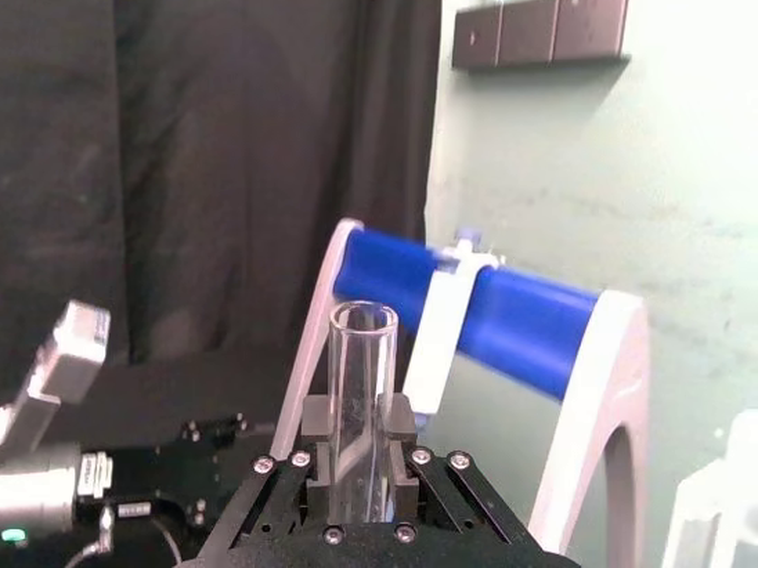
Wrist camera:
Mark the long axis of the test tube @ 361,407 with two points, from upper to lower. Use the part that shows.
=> 363,301 and 359,524
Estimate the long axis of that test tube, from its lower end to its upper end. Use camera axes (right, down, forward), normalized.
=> x=0.03, y=-0.96, z=-0.29
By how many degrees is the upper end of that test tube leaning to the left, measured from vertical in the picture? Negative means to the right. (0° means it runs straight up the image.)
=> -1
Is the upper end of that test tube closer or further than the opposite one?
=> Closer.
